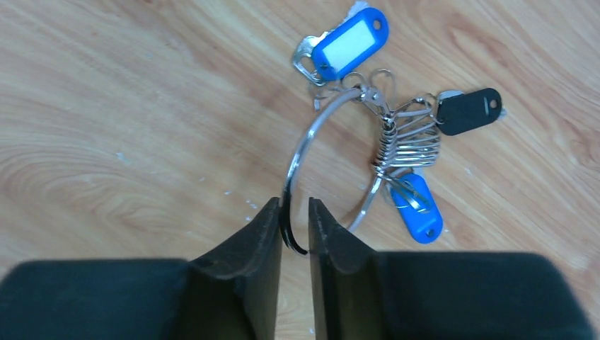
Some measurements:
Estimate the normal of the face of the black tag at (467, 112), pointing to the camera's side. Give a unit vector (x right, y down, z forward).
[0.19, 0.09, -0.98]

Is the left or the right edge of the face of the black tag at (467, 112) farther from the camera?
Right.

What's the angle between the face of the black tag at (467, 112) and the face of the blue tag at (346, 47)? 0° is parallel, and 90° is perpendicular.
12 degrees.

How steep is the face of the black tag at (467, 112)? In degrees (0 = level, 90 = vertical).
5 degrees.

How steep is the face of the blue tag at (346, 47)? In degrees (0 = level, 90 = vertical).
14 degrees.

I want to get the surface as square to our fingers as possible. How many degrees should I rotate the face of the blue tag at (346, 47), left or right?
Turn it left by 1 degree.

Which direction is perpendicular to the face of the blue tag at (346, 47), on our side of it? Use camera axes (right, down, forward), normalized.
[0.01, 0.19, -0.98]

